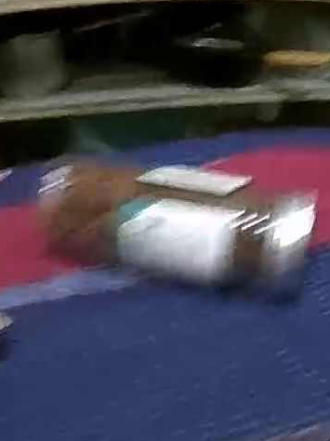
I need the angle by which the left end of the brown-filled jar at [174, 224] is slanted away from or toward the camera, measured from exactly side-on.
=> away from the camera by 20°
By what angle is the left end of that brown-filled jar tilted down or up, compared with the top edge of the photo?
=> up by 9°
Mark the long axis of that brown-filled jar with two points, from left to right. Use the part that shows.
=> [38, 203] and [310, 248]
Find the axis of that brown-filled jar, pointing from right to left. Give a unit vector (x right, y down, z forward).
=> (-0.93, -0.15, 0.33)
